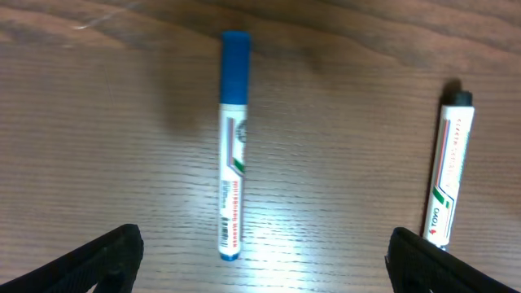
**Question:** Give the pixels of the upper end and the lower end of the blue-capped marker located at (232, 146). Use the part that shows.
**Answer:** (236, 31) and (228, 260)

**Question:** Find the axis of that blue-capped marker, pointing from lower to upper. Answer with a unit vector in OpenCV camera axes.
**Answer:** [0.06, -0.98, -0.20]

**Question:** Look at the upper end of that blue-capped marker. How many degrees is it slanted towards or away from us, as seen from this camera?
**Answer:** Towards by 14 deg

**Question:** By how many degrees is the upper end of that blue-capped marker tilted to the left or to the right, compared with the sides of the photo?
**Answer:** Right by 2 deg

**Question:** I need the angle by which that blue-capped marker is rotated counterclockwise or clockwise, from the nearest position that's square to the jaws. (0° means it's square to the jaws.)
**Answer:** CW by 3 deg

